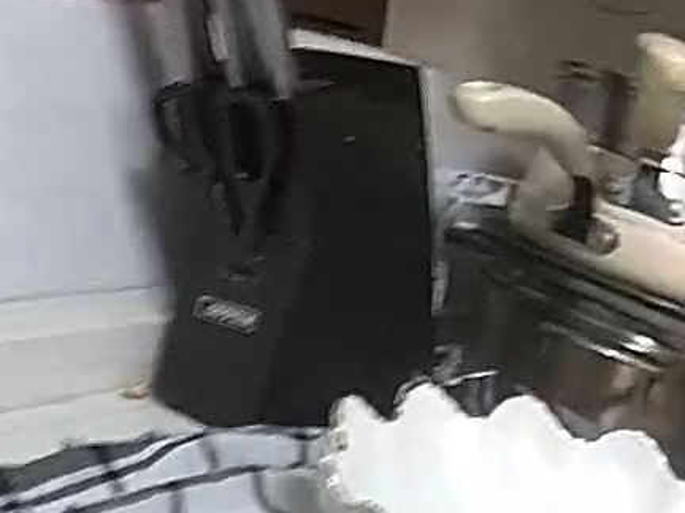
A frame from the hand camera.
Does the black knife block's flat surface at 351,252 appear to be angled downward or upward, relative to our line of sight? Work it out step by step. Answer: Normal (right, down, forward): x=0.74, y=0.24, z=-0.63
Result: Down
